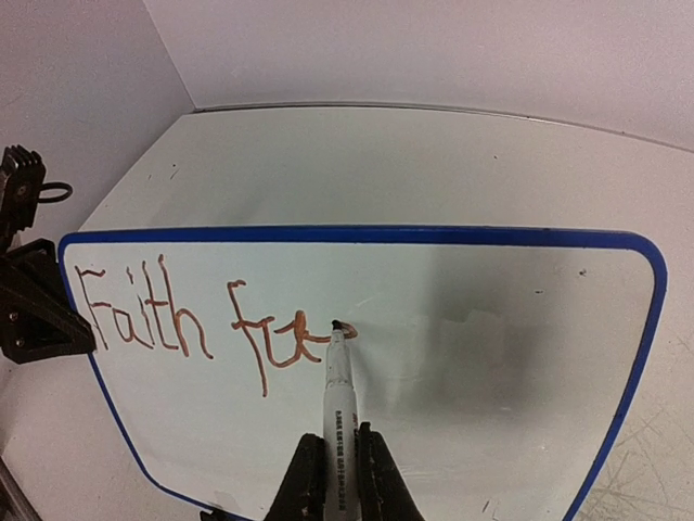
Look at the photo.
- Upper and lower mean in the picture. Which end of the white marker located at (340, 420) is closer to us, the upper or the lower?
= Lower
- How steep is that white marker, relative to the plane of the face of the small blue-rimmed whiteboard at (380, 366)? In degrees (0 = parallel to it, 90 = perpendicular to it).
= 73 deg
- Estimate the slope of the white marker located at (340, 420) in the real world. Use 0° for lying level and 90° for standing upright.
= 30 deg
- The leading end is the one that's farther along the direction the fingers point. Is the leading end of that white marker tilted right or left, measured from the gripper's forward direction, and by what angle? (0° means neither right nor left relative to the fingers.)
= 1 deg left
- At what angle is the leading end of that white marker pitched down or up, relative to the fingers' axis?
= 6 deg down
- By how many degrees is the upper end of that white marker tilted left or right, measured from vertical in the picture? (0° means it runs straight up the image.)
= 2 deg left
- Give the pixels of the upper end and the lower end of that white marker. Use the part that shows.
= (336, 320) and (343, 520)
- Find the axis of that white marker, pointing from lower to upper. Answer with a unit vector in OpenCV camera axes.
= [-0.04, -0.35, 0.94]
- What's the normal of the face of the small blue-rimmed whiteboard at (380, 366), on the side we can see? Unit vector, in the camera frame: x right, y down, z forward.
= [-0.25, 0.34, -0.91]
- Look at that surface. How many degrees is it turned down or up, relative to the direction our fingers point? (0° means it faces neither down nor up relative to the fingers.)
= 6 deg up
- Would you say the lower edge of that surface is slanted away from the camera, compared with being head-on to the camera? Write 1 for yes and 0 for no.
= 1
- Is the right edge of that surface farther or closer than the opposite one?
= Closer
